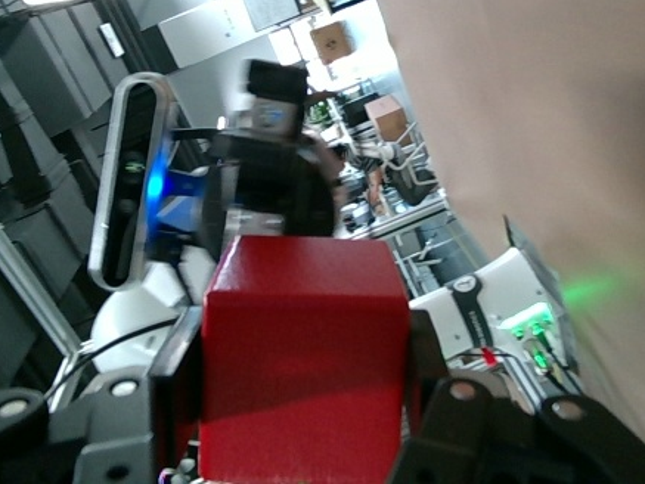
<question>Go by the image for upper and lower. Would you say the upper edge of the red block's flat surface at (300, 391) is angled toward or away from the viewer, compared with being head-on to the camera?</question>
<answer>Toward the viewer.</answer>
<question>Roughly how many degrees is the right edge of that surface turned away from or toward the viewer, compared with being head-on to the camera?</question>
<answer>Toward the viewer by 3°.</answer>
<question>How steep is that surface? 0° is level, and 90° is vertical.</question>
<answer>88°.</answer>
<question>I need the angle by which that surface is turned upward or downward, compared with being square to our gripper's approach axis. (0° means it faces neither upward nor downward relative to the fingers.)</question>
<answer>Upward by 3°.</answer>
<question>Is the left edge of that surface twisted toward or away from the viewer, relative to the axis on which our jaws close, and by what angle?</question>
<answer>Toward the viewer by 1°.</answer>
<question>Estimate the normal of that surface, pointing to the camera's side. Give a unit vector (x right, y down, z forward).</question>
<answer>x=-0.02, y=0.25, z=-0.97</answer>
